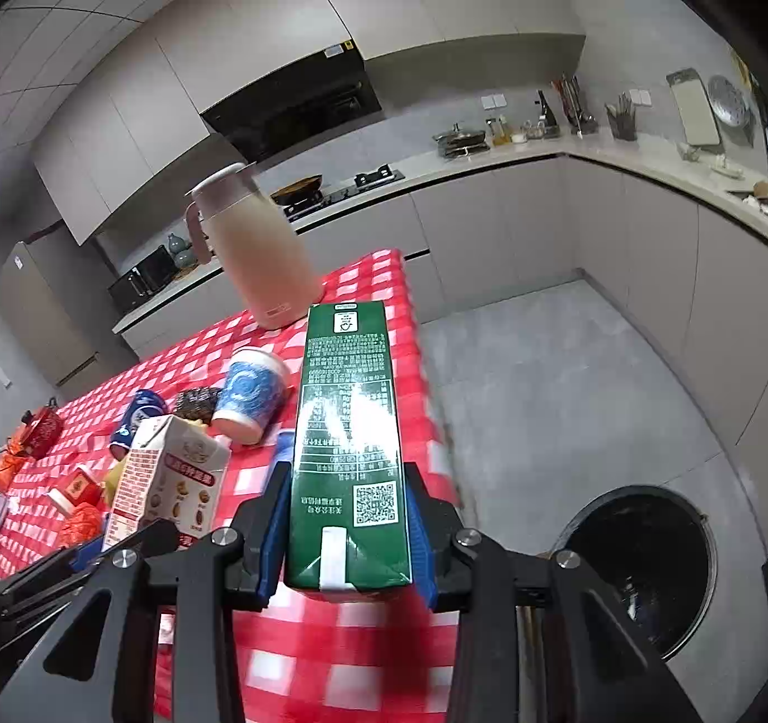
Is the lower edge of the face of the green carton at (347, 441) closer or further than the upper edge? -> Closer.
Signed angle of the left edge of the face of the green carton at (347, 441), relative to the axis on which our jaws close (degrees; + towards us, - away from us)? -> -7
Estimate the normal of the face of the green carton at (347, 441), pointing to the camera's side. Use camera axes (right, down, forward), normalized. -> x=-0.03, y=-0.68, z=-0.73
